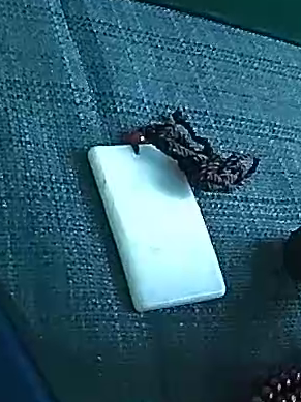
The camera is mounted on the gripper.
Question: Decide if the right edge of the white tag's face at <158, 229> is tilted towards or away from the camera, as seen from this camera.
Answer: Away from the camera.

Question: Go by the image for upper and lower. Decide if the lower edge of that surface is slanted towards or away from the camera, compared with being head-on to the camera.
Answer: Towards the camera.

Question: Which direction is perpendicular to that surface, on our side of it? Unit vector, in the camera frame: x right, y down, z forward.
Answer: x=0.51, y=-0.47, z=-0.72

